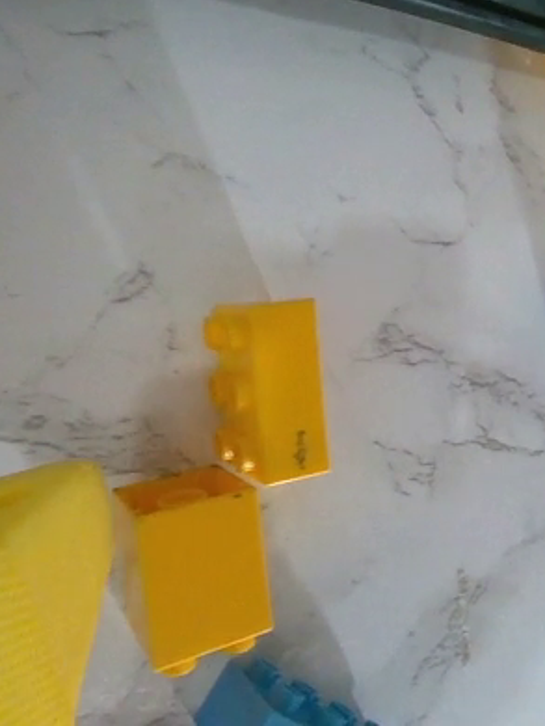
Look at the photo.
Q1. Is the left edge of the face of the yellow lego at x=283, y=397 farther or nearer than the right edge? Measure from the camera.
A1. Nearer.

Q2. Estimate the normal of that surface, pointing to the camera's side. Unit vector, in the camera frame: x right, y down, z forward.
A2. (0.38, 0.07, -0.92)

